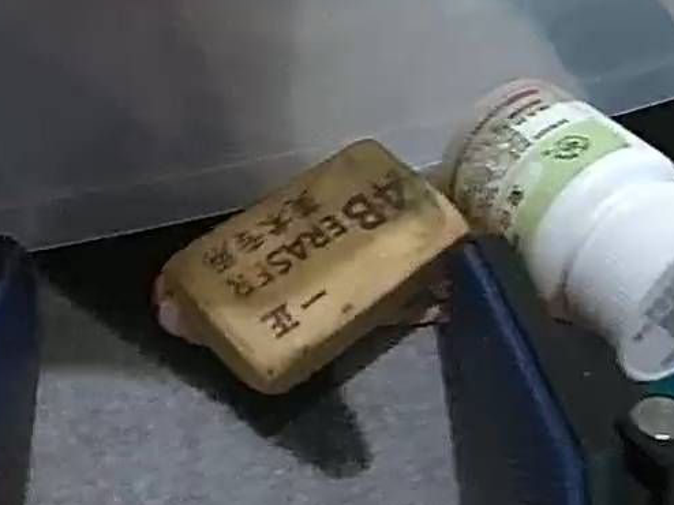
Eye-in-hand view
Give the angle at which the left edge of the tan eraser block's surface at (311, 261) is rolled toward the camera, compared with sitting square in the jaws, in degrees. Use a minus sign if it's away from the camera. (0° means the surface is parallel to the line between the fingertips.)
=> -4
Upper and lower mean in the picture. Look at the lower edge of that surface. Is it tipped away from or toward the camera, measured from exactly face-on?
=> Toward.
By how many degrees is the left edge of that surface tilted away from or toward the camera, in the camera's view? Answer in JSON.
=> {"direction": "toward", "degrees": 1}
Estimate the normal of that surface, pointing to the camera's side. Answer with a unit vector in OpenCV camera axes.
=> [0.04, -0.39, -0.92]
